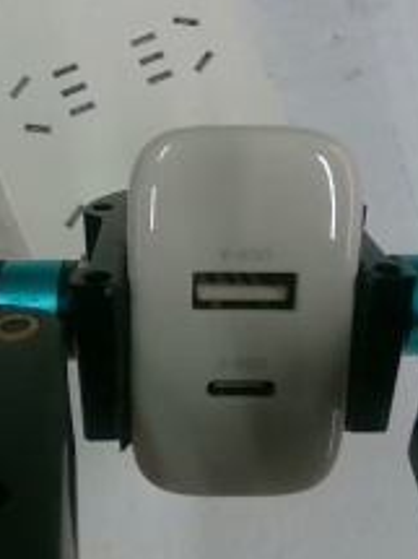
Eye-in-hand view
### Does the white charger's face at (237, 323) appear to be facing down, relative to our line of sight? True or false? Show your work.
Normal (right, down, forward): (0.02, 0.18, -0.98)
Result: True

